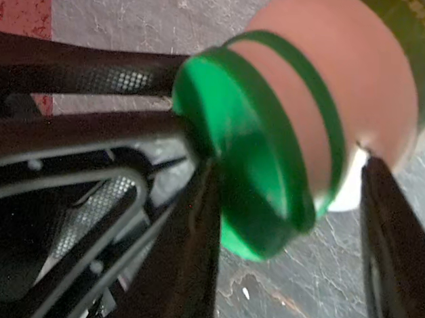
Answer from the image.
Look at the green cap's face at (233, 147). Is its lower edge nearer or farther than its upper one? Farther.
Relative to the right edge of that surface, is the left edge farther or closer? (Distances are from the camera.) Farther.
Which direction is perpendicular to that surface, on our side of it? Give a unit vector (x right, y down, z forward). [-0.79, 0.28, -0.55]
